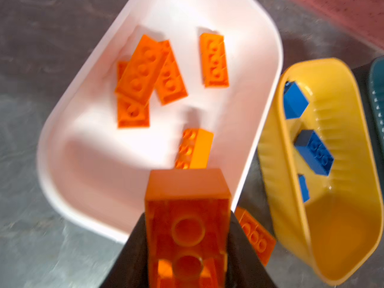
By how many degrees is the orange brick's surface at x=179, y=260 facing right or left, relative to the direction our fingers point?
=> 3 degrees right
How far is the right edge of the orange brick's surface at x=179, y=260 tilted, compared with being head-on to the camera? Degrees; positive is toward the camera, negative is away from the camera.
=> -2
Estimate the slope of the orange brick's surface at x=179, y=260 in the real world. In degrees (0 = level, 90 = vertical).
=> 25 degrees
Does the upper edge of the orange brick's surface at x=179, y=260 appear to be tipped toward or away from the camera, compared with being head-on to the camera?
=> toward
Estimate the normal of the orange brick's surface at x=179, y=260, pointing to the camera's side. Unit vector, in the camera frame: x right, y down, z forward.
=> (0.08, 0.27, -0.96)
